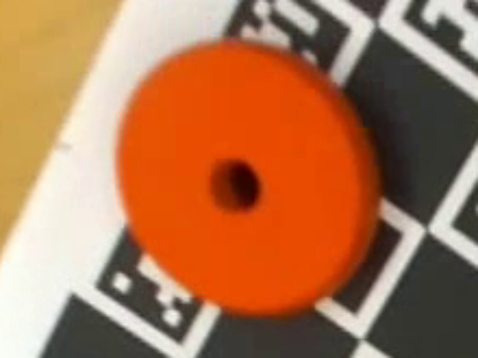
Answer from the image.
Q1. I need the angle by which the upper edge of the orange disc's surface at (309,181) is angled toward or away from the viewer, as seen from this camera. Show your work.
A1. Normal (right, down, forward): x=-0.35, y=0.06, z=-0.93
Result: toward the viewer by 3 degrees

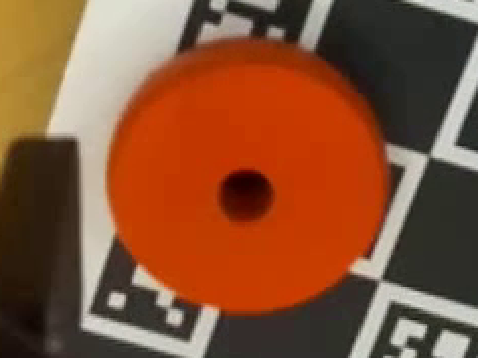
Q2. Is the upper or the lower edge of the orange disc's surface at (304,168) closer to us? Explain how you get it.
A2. Normal (right, down, forward): x=-0.02, y=0.39, z=-0.92
Result: the upper edge

